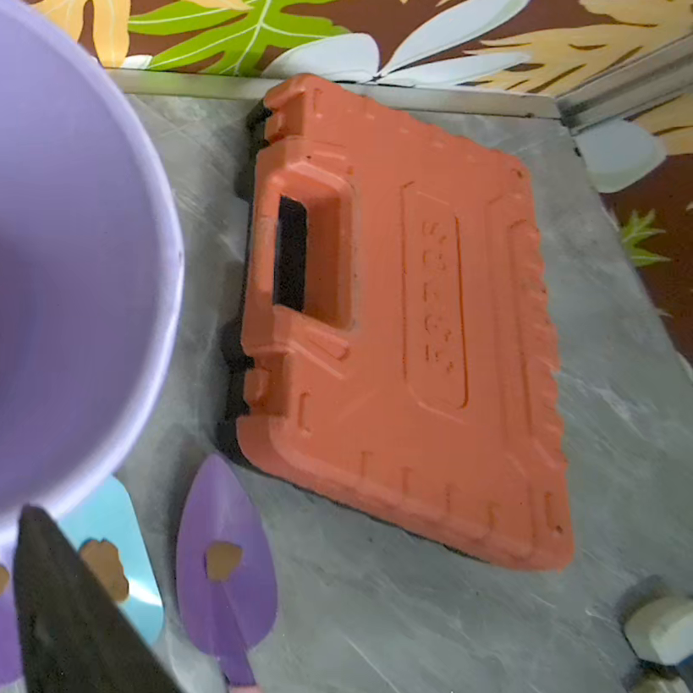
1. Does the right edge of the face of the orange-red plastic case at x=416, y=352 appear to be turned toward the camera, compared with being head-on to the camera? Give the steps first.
Normal (right, down, forward): [0.71, -0.21, -0.67]
Result: No.
